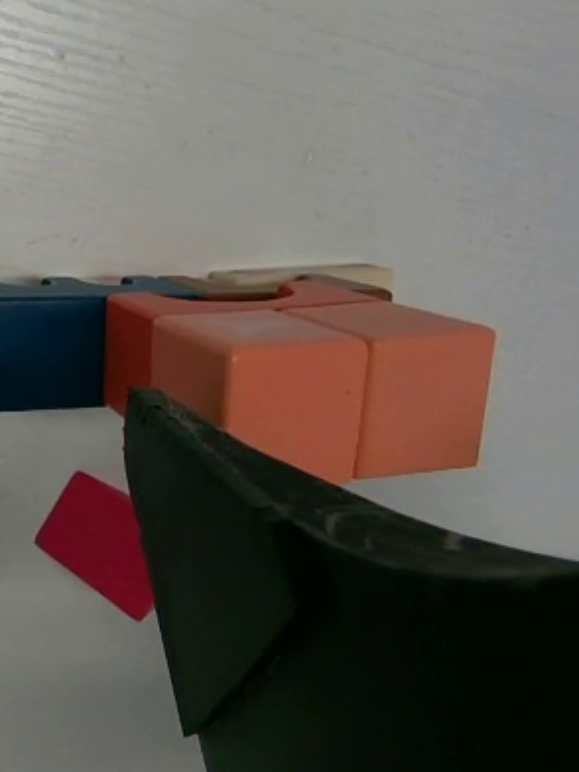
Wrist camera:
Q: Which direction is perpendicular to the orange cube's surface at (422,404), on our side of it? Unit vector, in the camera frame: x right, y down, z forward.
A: (0.58, 0.29, -0.76)
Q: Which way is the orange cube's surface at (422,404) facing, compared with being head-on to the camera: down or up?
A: Down.
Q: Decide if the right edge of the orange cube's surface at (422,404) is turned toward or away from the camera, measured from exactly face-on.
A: Away.
